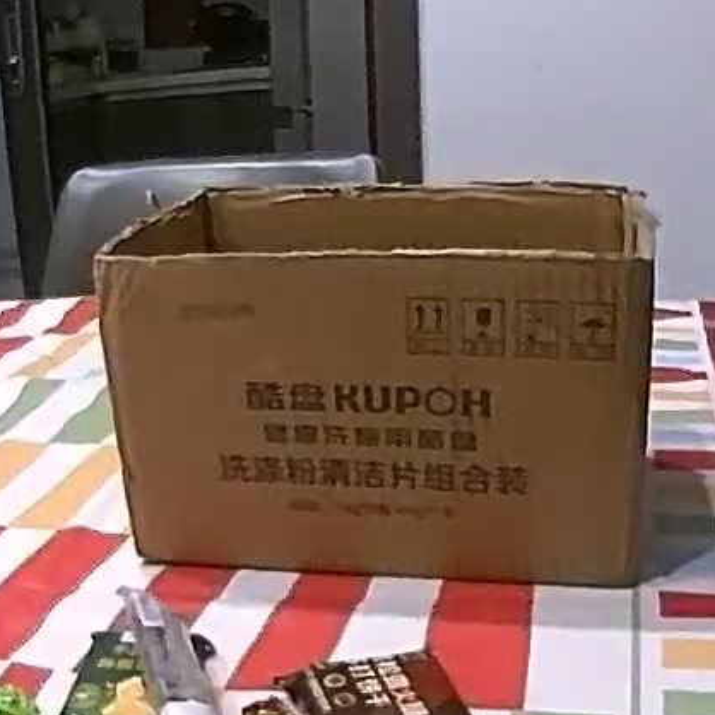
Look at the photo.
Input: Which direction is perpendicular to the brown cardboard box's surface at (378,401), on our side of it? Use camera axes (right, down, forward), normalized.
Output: (-0.22, 0.37, -0.90)
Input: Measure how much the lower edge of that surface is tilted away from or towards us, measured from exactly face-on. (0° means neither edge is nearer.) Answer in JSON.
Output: {"direction": "away", "degrees": 24}
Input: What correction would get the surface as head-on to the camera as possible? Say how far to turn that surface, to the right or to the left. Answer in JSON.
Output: {"turn": "right", "degrees": 13}
